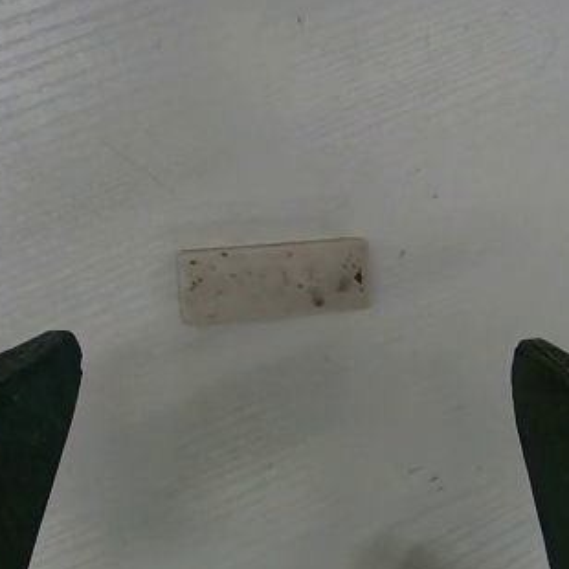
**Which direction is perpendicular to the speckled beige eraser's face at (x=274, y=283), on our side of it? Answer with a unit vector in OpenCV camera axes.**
(0.17, 0.12, -0.98)

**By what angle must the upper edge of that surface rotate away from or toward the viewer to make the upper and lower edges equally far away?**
Turn it away from the viewer by 7 degrees.

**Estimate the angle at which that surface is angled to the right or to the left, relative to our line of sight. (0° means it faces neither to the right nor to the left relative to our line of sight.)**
Right by 9 degrees.

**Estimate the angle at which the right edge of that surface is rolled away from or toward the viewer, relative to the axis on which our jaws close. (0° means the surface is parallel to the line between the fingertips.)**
Away by 13 degrees.

